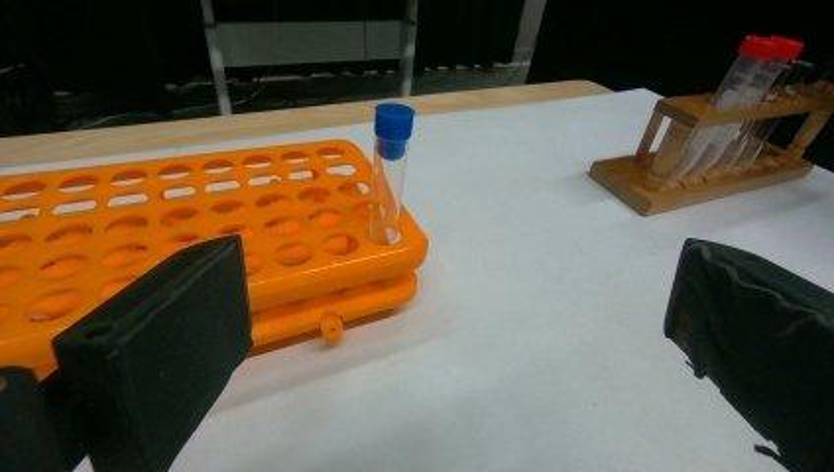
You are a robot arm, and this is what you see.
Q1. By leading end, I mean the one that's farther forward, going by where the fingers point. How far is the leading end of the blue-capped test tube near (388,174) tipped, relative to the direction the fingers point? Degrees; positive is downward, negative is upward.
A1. 66

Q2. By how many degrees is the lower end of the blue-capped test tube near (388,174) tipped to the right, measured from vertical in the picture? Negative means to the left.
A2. -6

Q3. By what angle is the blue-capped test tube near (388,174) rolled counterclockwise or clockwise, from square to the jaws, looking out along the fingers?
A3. 8° CW.

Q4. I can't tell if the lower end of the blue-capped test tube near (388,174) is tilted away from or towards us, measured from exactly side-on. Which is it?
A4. Away.

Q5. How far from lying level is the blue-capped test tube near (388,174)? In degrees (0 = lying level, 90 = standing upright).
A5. 87°.

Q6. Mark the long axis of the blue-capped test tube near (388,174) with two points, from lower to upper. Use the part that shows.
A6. (382,243) and (395,102)

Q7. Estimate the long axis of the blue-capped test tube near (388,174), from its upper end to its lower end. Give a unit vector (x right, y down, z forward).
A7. (-0.12, 0.75, 0.65)

